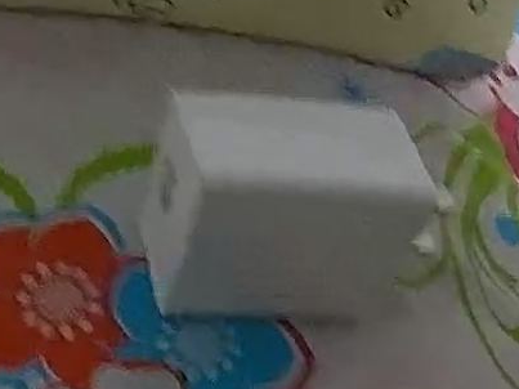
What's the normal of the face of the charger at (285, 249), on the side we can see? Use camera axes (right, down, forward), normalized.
[0.24, 0.70, -0.67]
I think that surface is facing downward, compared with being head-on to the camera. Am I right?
Yes.
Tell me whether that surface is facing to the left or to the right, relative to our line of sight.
Right.
